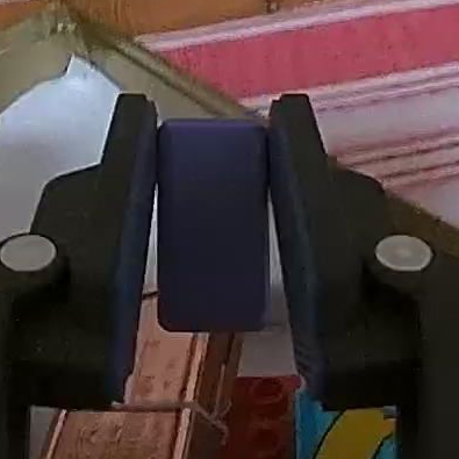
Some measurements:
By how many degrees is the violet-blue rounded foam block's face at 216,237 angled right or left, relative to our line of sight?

3° left

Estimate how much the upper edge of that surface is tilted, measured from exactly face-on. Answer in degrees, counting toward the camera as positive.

22

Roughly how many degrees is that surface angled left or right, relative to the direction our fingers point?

4° left

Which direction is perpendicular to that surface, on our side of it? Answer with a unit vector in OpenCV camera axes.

x=-0.04, y=0.37, z=-0.93

